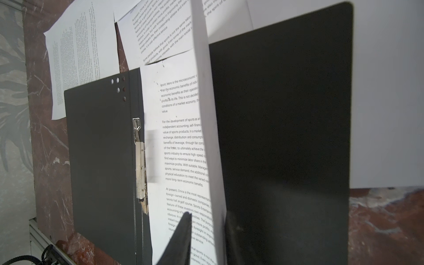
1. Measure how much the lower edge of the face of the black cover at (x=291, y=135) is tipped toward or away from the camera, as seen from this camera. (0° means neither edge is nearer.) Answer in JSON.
{"direction": "away", "degrees": 3}
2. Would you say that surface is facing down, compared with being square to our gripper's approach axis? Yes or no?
no
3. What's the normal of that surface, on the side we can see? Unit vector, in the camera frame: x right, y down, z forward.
(-0.45, 0.04, -0.89)
